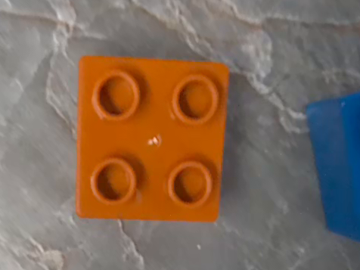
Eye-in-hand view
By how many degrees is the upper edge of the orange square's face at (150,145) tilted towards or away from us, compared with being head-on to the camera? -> 0°
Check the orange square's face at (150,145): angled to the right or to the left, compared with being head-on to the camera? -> right
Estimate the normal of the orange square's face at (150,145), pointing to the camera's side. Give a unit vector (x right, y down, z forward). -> [0.23, -0.02, -0.97]
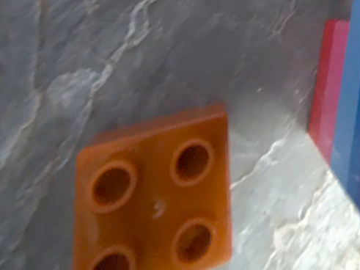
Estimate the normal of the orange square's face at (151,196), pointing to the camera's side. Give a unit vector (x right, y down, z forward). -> [-0.07, 0.08, -0.99]
